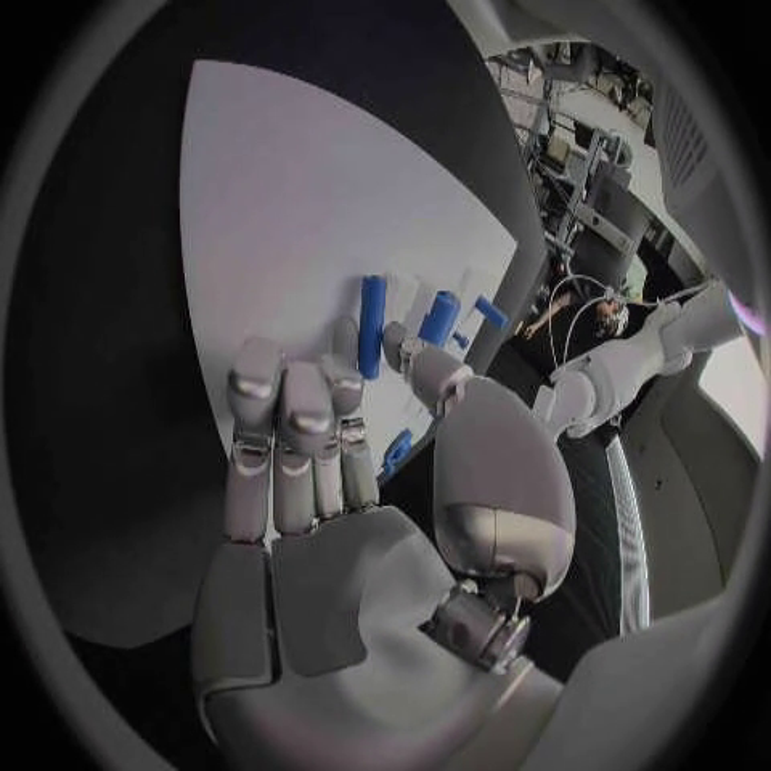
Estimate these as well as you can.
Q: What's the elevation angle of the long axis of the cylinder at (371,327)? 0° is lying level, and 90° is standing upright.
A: 12 degrees.
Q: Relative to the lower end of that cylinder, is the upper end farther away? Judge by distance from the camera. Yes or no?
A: No.
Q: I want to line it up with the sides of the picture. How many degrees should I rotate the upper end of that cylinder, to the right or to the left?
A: Turn it to the left by 4 degrees.
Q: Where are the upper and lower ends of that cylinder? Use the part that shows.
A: (374,275) and (368,379)
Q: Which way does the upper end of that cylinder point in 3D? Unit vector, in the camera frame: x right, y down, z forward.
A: (0.10, -0.81, -0.58)
